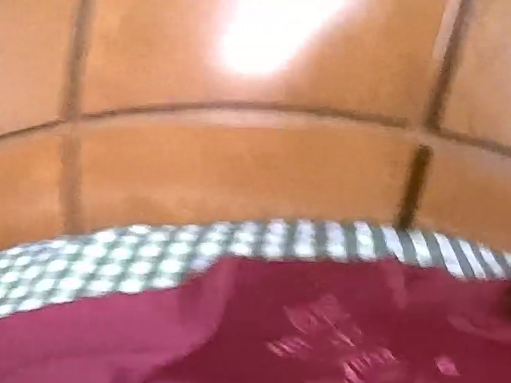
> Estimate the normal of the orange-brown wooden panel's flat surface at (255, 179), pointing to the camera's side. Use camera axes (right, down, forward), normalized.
x=-0.11, y=0.19, z=-0.98
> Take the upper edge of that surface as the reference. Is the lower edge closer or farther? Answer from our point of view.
Farther
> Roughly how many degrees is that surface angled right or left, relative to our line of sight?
7 degrees left
